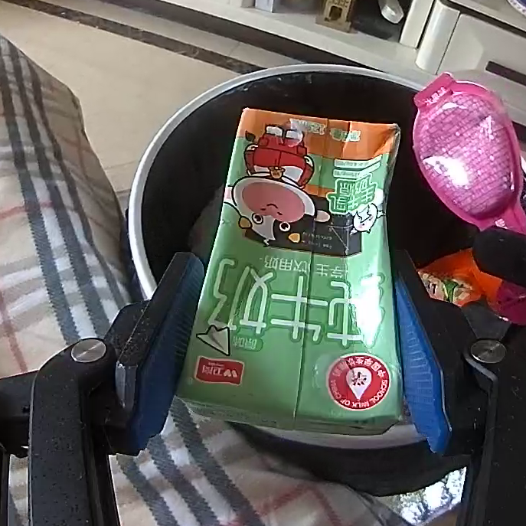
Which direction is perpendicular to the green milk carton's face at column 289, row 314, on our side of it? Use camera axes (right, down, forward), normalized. (-0.03, -0.44, -0.90)
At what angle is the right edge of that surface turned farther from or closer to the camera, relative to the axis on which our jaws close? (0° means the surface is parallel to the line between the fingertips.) 0 deg
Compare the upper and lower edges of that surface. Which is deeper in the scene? The upper edge
